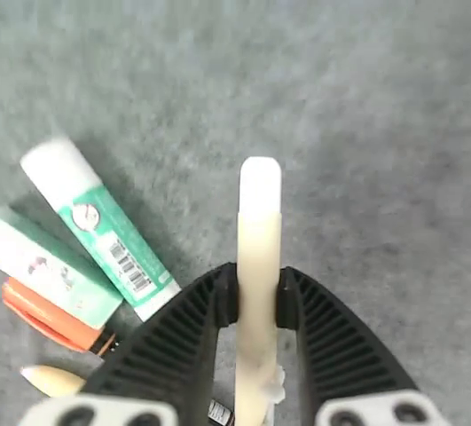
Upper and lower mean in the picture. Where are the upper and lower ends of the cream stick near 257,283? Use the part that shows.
259,157 and 254,425

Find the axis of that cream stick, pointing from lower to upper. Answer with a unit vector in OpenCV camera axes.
[0.01, -0.98, -0.18]

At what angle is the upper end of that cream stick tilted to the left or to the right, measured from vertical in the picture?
1° to the right

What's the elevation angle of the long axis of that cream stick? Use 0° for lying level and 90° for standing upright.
4°

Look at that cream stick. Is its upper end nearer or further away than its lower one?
Nearer

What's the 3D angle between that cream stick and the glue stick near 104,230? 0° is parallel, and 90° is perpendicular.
34°

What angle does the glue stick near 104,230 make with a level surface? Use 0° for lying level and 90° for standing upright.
1°

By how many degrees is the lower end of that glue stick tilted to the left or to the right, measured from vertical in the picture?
36° to the right

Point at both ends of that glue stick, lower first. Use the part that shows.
161,308 and 40,144

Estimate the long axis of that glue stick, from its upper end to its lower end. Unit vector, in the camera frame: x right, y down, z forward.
[0.55, 0.83, 0.11]

